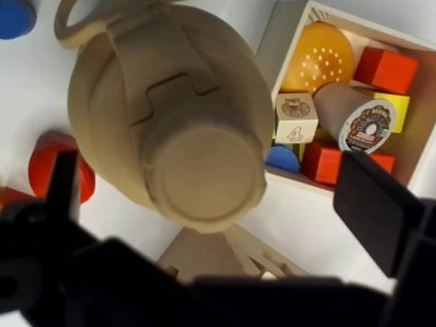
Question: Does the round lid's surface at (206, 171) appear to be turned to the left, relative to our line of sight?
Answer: no

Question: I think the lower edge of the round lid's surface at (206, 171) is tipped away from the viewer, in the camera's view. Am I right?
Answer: yes

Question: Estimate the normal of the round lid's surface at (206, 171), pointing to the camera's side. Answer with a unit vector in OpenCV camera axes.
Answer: x=0.23, y=0.33, z=-0.92

